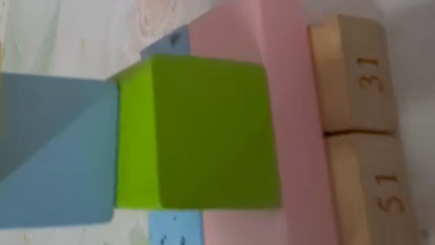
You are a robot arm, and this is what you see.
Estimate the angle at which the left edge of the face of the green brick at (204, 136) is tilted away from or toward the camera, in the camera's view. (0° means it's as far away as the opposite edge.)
toward by 36°
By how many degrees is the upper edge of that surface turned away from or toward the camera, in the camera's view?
away by 8°
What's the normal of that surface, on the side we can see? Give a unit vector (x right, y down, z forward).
[0.61, -0.14, -0.78]
